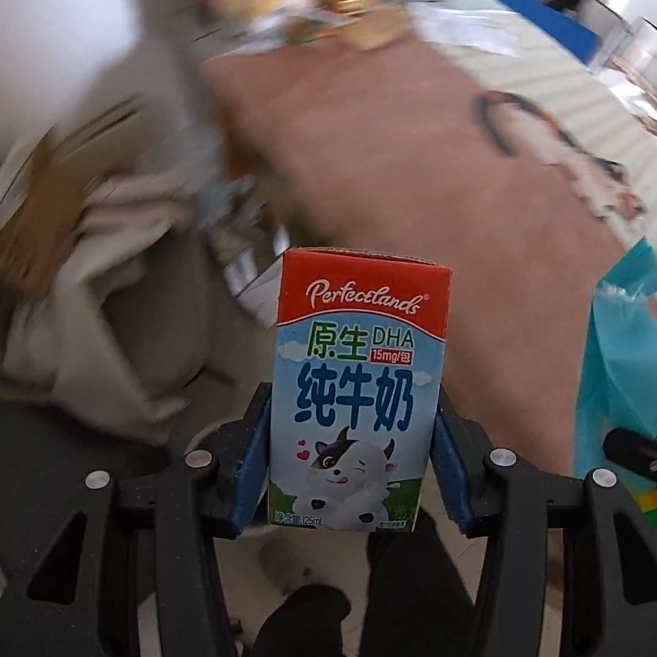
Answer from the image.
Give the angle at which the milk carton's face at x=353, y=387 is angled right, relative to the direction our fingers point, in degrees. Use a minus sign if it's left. 2
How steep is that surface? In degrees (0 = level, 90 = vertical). 19 deg
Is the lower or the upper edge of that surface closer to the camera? upper
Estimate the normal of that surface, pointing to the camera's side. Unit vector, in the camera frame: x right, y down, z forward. (-0.01, 0.09, -1.00)
